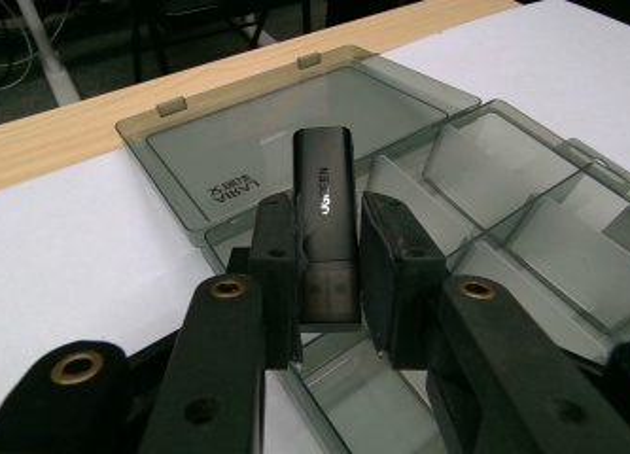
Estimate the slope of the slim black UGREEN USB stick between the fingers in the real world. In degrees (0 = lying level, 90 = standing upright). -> 20 degrees
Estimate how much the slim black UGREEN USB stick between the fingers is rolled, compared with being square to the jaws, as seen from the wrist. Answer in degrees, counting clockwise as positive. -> 0
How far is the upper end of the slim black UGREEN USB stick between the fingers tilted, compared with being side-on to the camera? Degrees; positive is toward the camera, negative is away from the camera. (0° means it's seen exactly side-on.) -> -19
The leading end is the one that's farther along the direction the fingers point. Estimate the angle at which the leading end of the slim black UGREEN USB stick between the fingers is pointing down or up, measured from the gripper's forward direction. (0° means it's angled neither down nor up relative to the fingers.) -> 54 degrees up
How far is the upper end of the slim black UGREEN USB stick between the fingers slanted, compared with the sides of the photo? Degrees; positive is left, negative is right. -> 1
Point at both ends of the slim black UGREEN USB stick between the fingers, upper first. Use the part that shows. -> x=325, y=128 and x=329, y=330
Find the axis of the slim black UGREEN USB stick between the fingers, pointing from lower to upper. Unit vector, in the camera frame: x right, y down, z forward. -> (-0.01, -0.95, 0.32)
